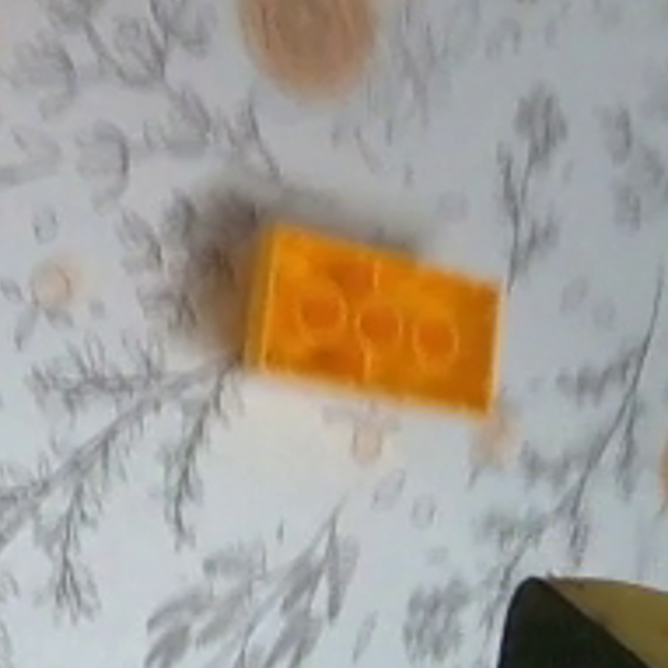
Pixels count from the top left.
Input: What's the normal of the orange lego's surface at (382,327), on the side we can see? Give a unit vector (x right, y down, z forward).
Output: (0.56, -0.01, -0.83)
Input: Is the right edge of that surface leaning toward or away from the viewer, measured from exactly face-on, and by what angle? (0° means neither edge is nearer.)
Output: Away by 36 degrees.
